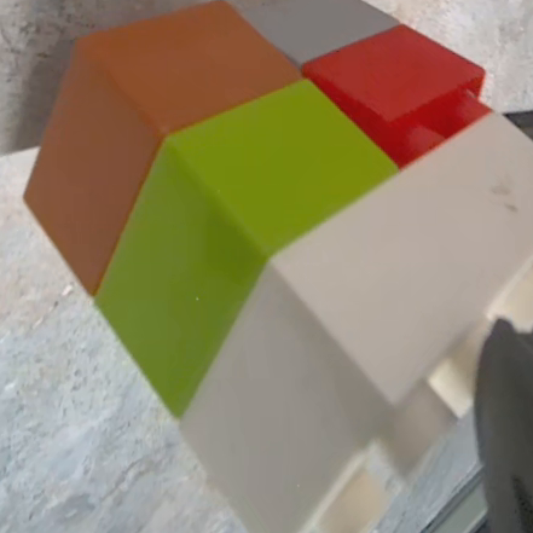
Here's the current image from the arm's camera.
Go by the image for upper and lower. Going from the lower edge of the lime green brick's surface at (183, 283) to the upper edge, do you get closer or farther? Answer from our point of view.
Closer.

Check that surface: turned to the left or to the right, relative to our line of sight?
Left.

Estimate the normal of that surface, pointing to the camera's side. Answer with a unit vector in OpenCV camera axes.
[-0.63, 0.29, -0.72]

